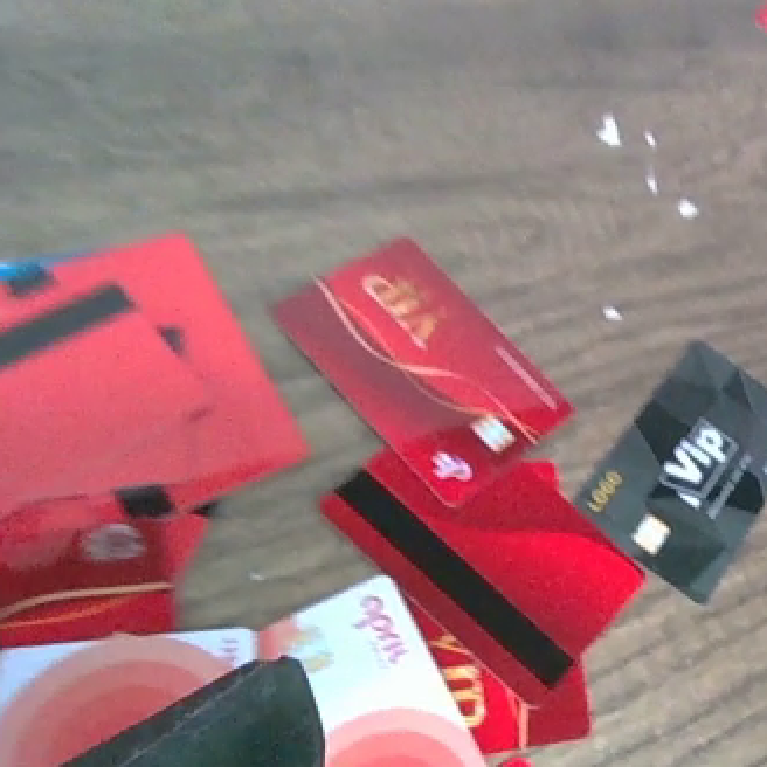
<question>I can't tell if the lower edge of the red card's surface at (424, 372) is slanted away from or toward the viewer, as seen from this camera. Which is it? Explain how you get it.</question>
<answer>Normal (right, down, forward): x=0.06, y=-0.46, z=-0.89
Result: Toward</answer>
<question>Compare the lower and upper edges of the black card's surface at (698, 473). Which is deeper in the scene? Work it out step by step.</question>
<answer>Normal (right, down, forward): x=0.07, y=-0.46, z=-0.89
Result: Upper</answer>
